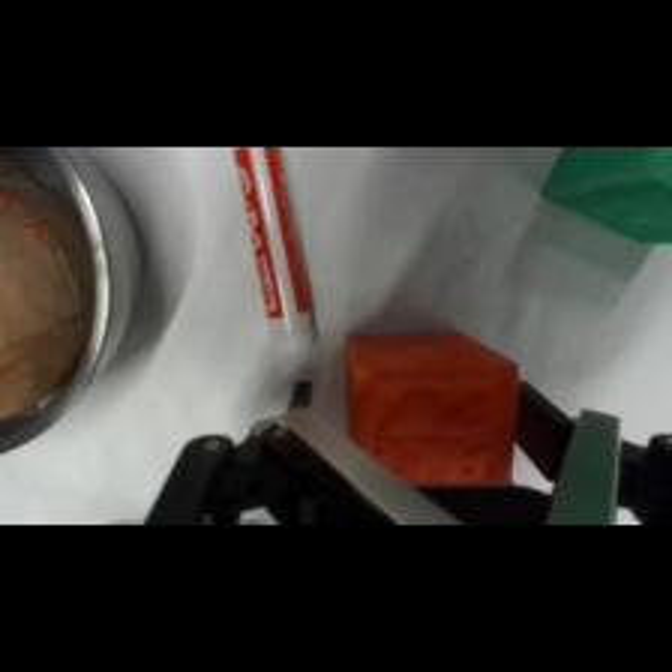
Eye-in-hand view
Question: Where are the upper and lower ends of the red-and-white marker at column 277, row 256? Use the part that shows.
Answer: column 252, row 146 and column 299, row 351

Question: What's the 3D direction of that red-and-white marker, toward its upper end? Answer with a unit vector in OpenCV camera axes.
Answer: (-0.19, -0.96, -0.21)

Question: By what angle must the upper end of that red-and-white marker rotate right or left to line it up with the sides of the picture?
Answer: Turn it right by 13°.

